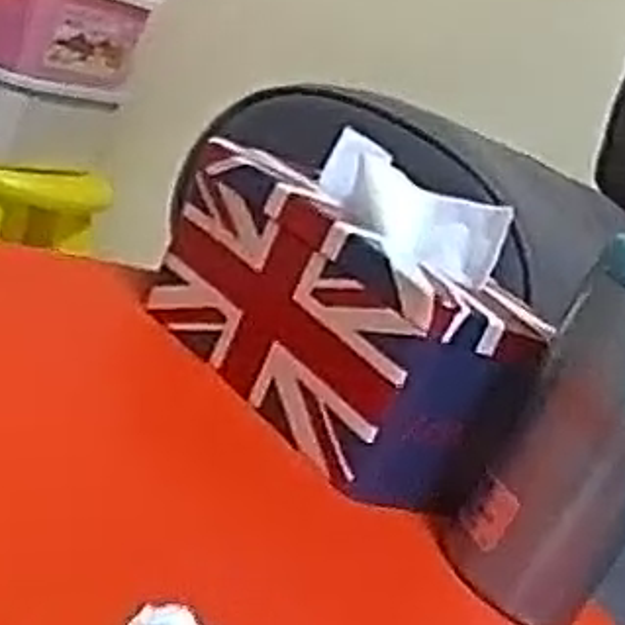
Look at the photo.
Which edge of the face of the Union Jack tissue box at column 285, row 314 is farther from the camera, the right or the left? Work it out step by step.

Normal (right, down, forward): x=-0.69, y=-0.14, z=-0.71
Result: left

